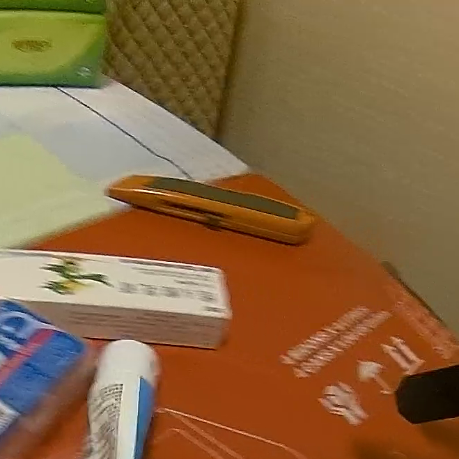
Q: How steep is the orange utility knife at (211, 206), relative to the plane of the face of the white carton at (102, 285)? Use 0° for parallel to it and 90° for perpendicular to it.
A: 1 degree
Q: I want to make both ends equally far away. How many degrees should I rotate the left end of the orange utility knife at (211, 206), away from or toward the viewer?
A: turn it 6 degrees away from the viewer
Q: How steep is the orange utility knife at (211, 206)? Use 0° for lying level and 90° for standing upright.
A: 2 degrees
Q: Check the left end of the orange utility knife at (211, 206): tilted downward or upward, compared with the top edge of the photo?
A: up
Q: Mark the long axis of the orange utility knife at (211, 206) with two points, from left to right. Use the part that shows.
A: (107, 186) and (313, 232)
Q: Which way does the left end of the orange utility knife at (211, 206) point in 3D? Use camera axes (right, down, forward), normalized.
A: x=-0.97, y=-0.22, z=-0.14
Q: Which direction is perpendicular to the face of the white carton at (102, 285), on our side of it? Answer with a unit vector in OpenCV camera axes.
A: x=0.27, y=-0.79, z=-0.55
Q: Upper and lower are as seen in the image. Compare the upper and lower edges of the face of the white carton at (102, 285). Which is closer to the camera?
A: lower
